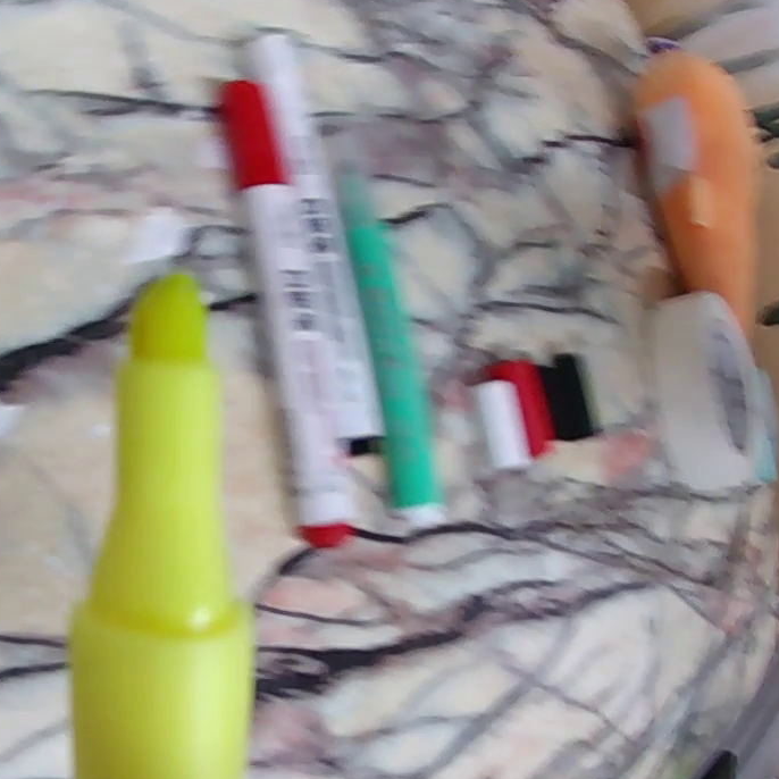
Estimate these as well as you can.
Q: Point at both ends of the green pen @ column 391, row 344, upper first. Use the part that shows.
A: column 347, row 166 and column 424, row 526
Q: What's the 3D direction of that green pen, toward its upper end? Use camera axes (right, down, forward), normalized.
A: [-0.19, -0.98, 0.10]
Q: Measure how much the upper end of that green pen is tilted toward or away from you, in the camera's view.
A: Away by 10°
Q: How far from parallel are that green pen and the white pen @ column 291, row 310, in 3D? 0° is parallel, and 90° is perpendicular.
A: 1°
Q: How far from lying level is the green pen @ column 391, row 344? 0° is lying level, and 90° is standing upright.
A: 0°
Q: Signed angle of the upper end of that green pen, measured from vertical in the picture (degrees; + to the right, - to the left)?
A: -12
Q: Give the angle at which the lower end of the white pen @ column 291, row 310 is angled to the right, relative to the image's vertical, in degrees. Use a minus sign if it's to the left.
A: 11
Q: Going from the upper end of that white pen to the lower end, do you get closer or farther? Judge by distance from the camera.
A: Closer
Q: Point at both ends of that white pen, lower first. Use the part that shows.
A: column 332, row 546 and column 238, row 80
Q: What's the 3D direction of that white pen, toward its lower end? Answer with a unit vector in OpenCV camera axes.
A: [0.18, 0.98, -0.12]
